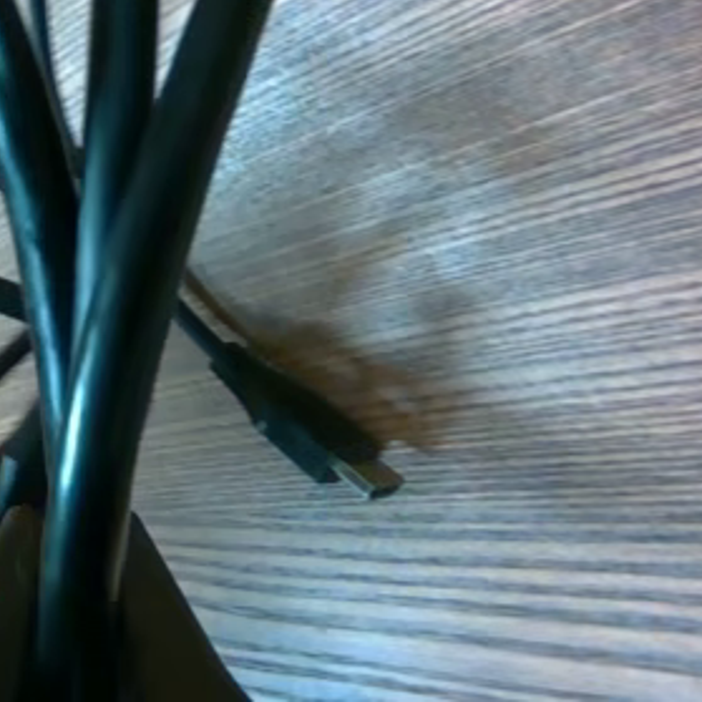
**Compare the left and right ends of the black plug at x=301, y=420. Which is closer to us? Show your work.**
Ends: right x=391, y=495; left x=218, y=351
Axis, left to right (right, down, forward): [0.77, 0.59, -0.26]
Result: The right end.

